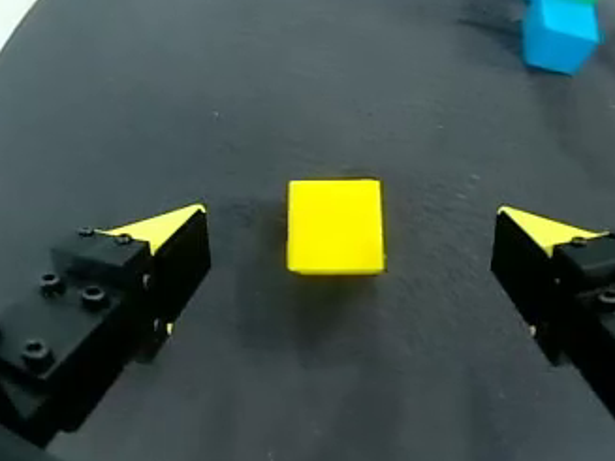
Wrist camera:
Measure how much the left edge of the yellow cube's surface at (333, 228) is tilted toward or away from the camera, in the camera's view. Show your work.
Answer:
Normal (right, down, forward): [-0.11, -0.16, -0.98]
Result: 3° away
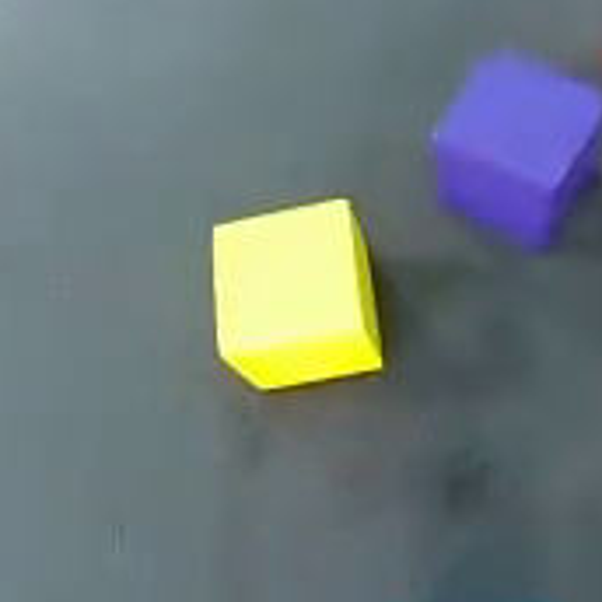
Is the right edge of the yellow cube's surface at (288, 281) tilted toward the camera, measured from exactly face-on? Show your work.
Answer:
Normal (right, down, forward): [-0.24, -0.35, -0.91]
Result: yes
